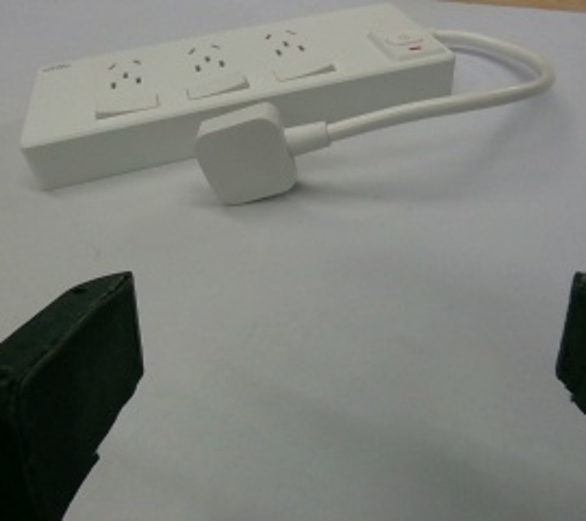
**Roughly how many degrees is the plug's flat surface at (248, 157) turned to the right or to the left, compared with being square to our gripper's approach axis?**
2 deg right.

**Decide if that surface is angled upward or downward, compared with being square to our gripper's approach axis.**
Down.

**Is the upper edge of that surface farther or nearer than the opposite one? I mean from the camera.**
Nearer.

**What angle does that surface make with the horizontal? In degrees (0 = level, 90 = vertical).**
85 deg.

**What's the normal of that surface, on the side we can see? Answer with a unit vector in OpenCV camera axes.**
[0.01, 0.66, -0.75]

